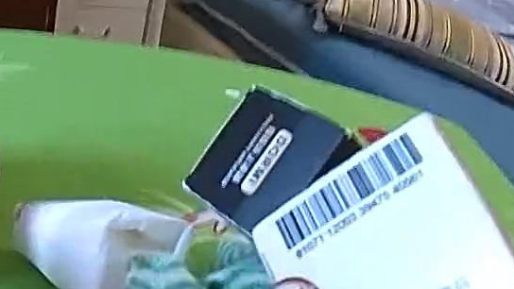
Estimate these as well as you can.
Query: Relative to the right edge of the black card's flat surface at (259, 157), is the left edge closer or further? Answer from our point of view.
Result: Further.
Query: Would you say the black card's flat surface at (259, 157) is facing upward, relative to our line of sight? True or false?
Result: True.
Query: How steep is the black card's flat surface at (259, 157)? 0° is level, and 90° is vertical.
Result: 54°.
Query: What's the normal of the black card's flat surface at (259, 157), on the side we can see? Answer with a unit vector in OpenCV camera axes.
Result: (-0.48, -0.46, -0.75)
